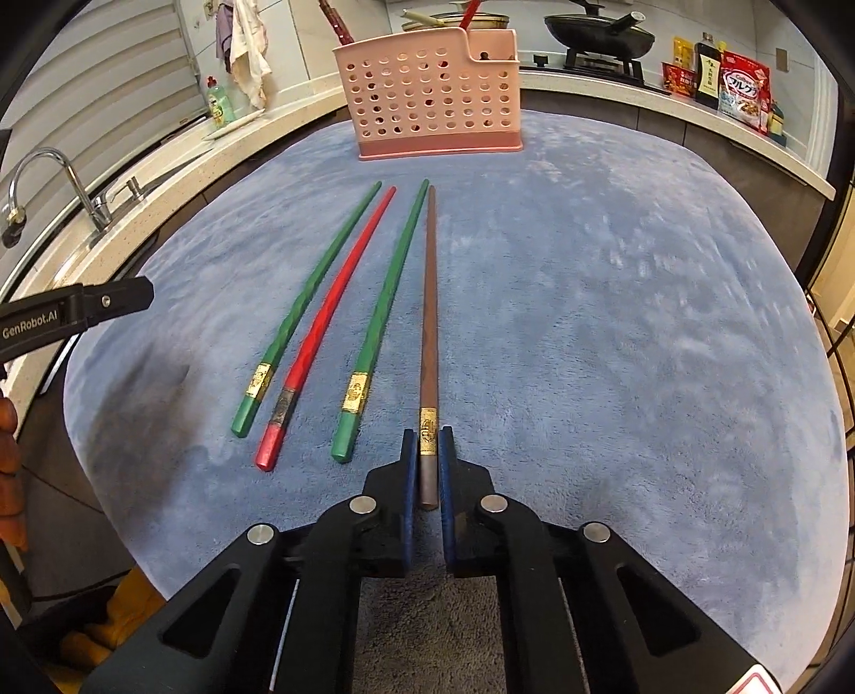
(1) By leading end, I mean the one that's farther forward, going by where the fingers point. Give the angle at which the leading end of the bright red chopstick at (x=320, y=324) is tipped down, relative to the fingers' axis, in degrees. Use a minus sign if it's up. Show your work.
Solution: Ends: upper (x=394, y=186); lower (x=261, y=470)
Axis, lower to upper (right, down, forward): [0.17, -0.79, 0.59]
Fingers: [0.00, -0.22, 0.98]
Result: -40
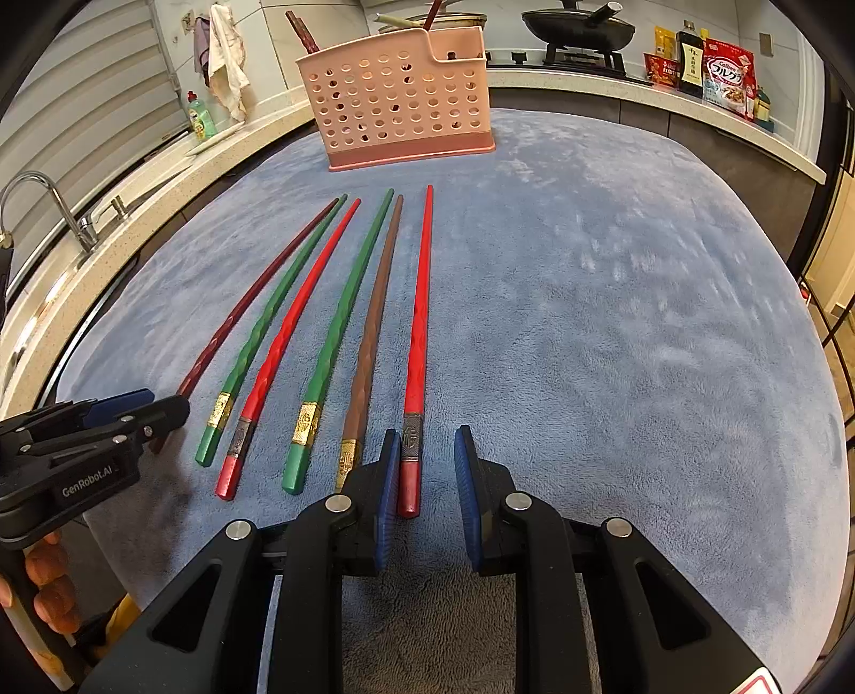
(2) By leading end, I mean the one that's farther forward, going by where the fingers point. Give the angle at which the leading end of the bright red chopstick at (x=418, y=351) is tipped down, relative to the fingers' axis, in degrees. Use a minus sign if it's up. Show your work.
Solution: Ends: upper (x=430, y=185); lower (x=408, y=517)
Axis, lower to upper (right, down, forward): [0.04, -0.79, 0.61]
Fingers: [0.00, -0.22, 0.98]
Result: -39
